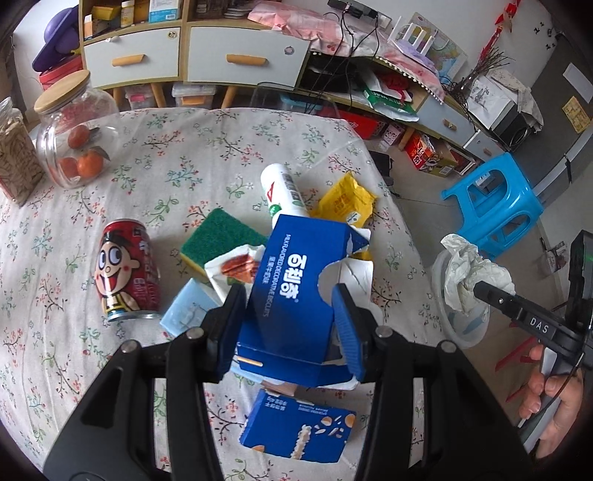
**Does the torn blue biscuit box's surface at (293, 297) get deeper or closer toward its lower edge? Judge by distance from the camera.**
Closer.

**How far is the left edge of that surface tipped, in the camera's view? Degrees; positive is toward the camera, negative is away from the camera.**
1

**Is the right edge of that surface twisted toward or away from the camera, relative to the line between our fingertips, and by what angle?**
1° toward.

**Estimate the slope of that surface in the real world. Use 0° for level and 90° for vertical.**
17°.

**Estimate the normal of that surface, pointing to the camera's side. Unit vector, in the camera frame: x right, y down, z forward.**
(0.02, -0.51, -0.86)

